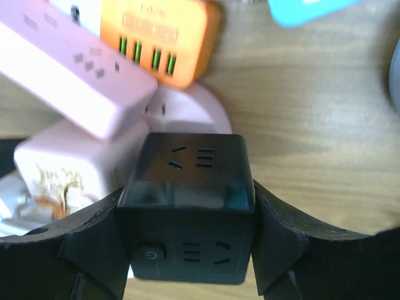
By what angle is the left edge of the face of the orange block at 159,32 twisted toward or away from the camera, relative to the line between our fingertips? 14 degrees away
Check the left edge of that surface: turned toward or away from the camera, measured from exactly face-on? Away
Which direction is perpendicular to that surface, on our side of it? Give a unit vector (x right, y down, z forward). (-0.25, 0.48, -0.84)
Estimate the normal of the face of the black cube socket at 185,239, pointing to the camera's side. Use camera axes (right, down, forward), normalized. (-0.04, 0.54, -0.84)
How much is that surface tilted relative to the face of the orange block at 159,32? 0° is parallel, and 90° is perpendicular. 12 degrees
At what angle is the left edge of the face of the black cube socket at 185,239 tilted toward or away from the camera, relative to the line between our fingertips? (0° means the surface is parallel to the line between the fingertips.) 2 degrees away
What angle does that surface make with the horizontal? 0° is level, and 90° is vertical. 12 degrees
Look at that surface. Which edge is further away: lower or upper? Lower
